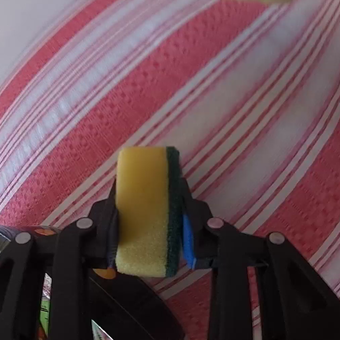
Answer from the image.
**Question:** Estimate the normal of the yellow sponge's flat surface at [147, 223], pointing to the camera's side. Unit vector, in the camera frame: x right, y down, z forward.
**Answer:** [0.01, -0.22, -0.97]

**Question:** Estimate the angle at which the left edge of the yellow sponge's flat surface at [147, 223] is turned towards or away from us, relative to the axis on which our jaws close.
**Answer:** 6 degrees away from us

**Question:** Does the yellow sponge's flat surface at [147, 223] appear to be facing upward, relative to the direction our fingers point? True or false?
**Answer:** true

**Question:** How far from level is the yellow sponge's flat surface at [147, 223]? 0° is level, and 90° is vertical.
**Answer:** 14 degrees

